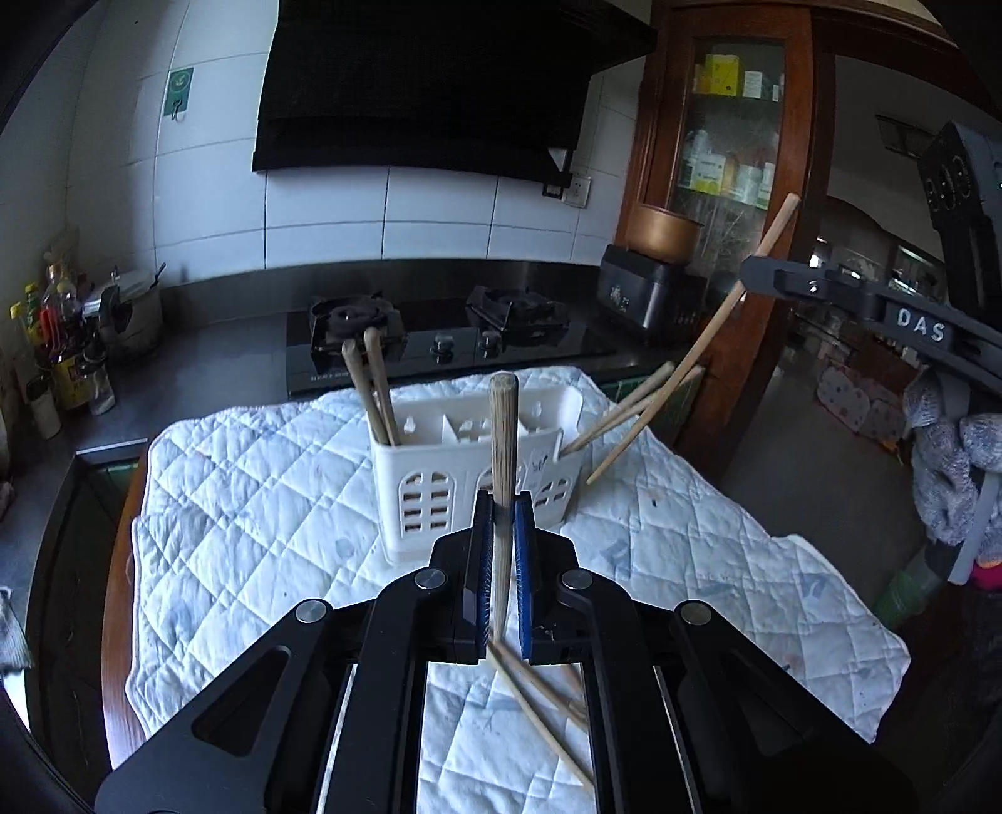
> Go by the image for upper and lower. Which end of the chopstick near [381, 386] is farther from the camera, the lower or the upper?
the lower end
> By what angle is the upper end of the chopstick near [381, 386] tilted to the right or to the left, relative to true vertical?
8 degrees to the left
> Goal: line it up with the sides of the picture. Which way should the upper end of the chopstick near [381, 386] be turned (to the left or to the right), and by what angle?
turn it 13 degrees to the right
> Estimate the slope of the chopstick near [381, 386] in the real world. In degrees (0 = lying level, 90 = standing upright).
69 degrees
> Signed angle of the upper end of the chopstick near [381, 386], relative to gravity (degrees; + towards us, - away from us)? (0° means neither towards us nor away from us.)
19
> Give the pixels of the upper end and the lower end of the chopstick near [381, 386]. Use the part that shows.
[368, 326] and [395, 446]
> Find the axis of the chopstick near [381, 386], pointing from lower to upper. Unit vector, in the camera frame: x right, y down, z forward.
(0.09, -0.61, -0.79)
